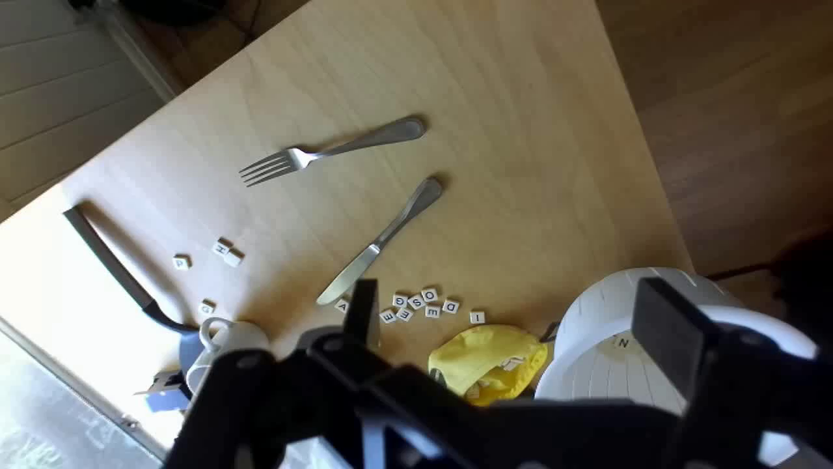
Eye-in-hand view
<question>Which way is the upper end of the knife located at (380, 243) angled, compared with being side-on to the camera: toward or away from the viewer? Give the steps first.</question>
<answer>Ends: upper (438, 181); lower (320, 305)
Axis, lower to upper (right, down, forward): (0.62, -0.62, -0.48)
Result: Toward</answer>
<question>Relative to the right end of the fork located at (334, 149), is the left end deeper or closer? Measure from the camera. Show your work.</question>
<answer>Ends: left (240, 175); right (424, 124)
Axis, right to left (right, down, forward): (-0.94, 0.20, 0.29)
Result: Deeper</answer>
